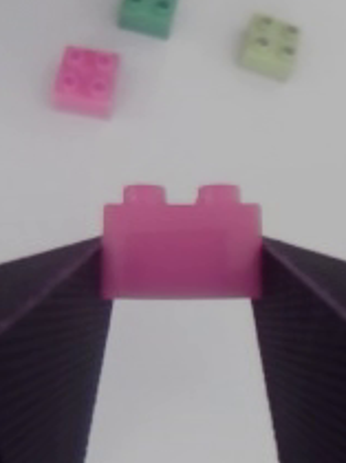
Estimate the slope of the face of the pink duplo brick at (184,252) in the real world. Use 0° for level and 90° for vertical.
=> 18 degrees
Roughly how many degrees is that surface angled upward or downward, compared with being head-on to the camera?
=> 5 degrees down
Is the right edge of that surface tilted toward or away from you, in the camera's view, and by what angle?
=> 1 degree toward
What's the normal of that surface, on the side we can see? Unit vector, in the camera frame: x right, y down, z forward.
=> (-0.03, 0.05, -1.00)
